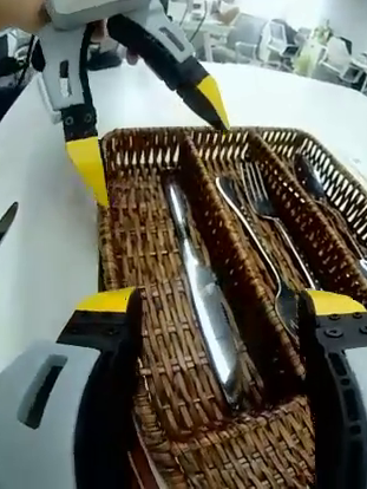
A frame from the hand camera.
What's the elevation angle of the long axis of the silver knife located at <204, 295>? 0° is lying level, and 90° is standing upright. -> 0 deg
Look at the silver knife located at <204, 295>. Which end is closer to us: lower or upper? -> lower
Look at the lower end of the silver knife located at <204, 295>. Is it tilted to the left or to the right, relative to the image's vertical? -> right
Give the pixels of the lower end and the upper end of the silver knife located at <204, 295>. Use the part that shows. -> <243, 404> and <170, 181>
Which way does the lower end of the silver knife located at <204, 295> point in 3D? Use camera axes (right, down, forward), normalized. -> x=0.23, y=0.82, z=-0.52
